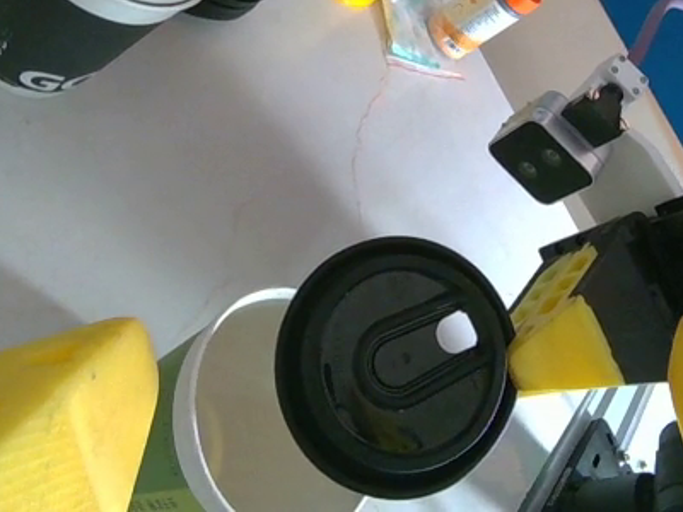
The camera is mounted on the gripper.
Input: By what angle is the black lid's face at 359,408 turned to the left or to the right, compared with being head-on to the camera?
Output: 5 deg right
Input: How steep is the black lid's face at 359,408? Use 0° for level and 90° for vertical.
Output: 40 deg
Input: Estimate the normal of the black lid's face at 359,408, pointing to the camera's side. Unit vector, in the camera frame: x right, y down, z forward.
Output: (0.05, -0.17, -0.98)
